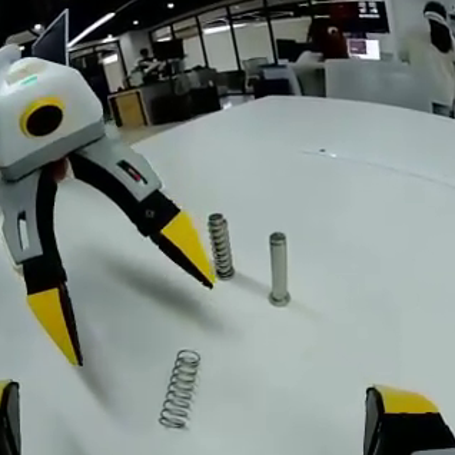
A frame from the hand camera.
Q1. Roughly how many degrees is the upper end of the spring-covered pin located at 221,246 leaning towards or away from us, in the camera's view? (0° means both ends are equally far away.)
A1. Towards by 35°

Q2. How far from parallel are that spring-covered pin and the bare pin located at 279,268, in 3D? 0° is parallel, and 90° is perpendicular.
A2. 0°

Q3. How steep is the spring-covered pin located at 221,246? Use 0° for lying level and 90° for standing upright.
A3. 90°

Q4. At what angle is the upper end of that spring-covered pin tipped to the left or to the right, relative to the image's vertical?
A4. Left by 10°

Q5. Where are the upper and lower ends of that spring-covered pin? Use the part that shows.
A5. 215,213 and 226,279

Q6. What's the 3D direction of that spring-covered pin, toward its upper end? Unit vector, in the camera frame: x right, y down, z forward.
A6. [-0.13, -0.84, -0.52]

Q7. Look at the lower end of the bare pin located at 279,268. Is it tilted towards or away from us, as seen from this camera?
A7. Away

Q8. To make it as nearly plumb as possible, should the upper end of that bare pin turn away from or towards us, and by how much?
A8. 0°

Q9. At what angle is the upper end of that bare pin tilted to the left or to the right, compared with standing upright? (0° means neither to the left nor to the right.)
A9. 0°

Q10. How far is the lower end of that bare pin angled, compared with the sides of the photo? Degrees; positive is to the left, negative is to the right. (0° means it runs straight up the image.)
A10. -1

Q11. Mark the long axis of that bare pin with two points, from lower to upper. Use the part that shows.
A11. 279,305 and 277,232

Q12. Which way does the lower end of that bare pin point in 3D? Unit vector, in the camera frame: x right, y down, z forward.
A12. [0.13, 0.84, 0.53]

